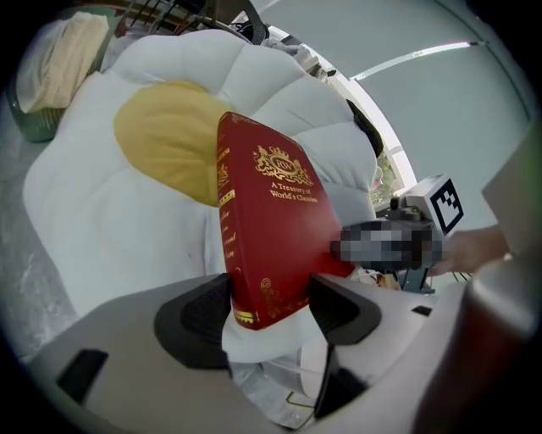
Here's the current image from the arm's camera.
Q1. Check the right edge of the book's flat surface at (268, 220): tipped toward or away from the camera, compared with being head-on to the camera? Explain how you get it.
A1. Normal (right, down, forward): (0.53, -0.40, -0.74)
Result: away from the camera

